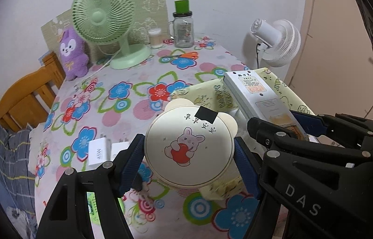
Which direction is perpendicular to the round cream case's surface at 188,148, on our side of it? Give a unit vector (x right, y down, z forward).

(-0.01, -0.48, -0.88)

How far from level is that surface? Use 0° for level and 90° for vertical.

8 deg.

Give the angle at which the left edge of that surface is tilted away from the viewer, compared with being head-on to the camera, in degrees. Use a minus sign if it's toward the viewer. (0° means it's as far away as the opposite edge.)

0

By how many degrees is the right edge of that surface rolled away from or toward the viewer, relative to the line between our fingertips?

Toward by 1 deg.

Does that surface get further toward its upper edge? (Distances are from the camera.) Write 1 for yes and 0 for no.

1

